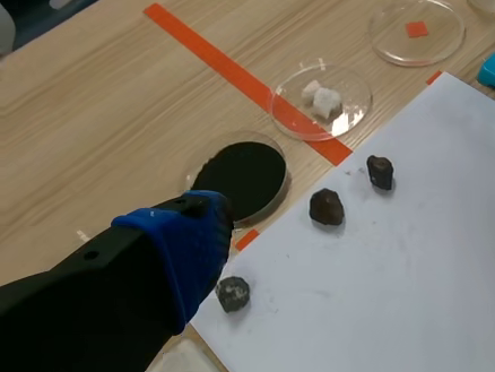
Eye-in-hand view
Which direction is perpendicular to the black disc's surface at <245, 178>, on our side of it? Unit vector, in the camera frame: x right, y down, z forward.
x=-0.34, y=-0.54, z=-0.77

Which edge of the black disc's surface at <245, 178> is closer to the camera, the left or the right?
The right edge.

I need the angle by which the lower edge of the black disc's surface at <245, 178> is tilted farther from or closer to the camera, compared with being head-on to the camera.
Closer to the camera by 36°.

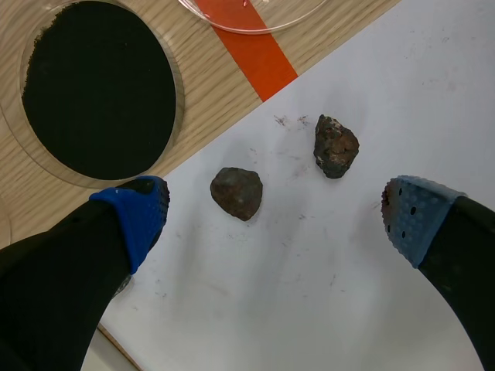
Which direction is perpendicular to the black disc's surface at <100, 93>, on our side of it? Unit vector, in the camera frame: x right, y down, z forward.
x=-0.14, y=0.24, z=-0.96

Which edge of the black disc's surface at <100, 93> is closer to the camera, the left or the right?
The right edge.

